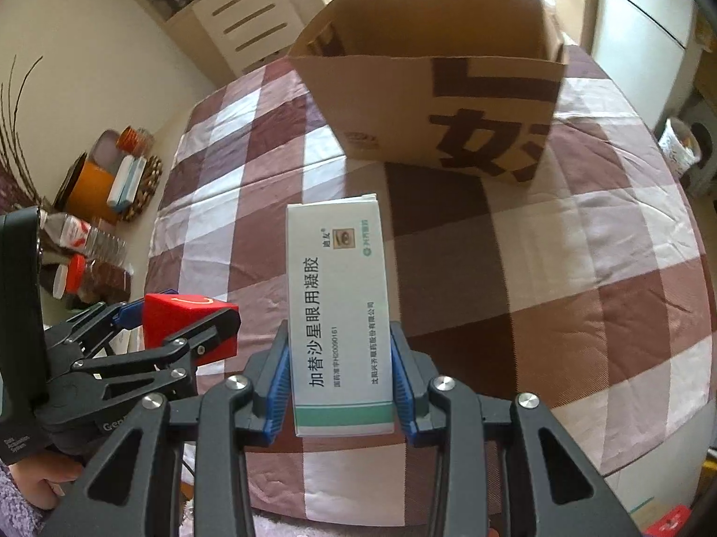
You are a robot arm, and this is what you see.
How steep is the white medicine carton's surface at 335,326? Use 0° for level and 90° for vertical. 18°
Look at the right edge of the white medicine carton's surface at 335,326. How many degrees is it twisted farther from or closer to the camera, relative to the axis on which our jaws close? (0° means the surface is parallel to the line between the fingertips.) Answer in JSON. {"direction": "closer", "degrees": 4}
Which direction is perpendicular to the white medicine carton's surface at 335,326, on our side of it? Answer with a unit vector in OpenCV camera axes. x=0.01, y=-0.17, z=-0.98
